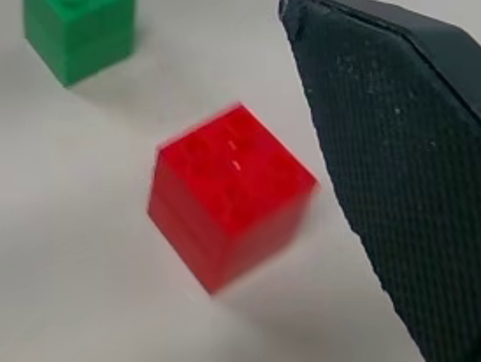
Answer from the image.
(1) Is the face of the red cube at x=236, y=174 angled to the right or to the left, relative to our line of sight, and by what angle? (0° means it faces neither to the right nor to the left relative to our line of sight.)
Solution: Right by 5 degrees
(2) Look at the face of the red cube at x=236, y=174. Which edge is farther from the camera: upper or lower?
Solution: Upper
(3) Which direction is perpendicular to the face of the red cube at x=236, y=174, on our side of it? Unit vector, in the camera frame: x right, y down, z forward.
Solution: x=0.08, y=-0.53, z=-0.84
